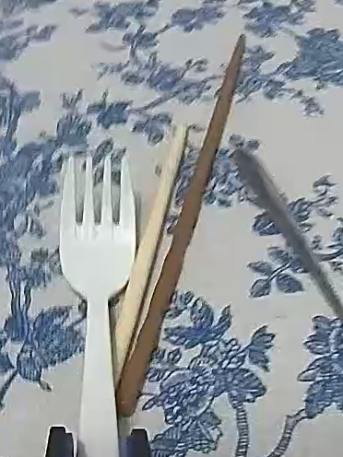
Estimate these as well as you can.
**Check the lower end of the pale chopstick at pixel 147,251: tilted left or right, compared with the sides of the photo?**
left

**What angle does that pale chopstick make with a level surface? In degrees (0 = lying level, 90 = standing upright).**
2 degrees

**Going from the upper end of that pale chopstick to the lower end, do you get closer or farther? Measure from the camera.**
closer

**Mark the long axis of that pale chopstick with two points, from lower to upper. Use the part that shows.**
110,378 and 182,124

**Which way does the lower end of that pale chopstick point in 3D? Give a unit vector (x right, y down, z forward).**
(-0.19, 0.74, -0.64)

